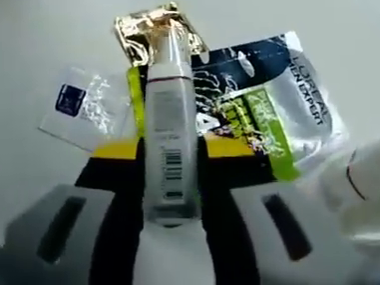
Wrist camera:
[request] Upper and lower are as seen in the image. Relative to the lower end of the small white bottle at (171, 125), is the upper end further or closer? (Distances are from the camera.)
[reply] further
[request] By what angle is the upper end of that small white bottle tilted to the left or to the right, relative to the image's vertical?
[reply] 0 degrees
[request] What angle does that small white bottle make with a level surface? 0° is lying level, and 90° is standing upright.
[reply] 3 degrees
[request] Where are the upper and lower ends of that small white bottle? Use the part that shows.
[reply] (170, 22) and (172, 225)
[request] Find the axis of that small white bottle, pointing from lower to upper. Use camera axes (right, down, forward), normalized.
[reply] [-0.05, -0.97, 0.23]
